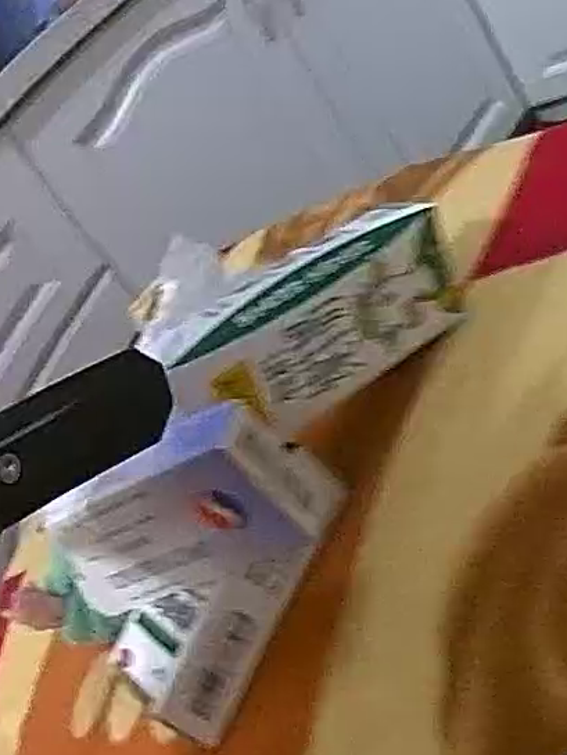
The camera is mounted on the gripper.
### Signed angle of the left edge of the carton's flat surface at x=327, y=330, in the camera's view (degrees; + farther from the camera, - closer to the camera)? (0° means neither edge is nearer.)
-33

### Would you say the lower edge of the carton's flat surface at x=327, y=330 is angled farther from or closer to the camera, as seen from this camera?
Farther

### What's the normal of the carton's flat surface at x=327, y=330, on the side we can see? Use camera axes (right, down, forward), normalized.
(0.49, 0.24, -0.83)

